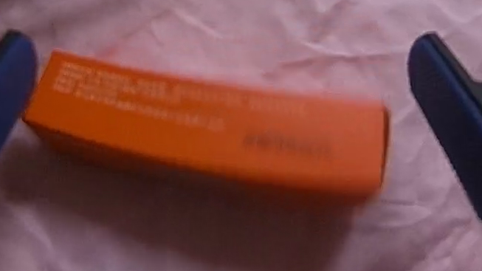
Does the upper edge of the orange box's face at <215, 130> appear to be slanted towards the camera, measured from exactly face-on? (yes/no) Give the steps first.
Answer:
Normal (right, down, forward): x=0.00, y=-0.30, z=-0.95
Result: No.
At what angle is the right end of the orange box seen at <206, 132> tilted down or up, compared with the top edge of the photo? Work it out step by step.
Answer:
Ends: right <386, 152>; left <30, 90>
Result: Down by 10 deg.
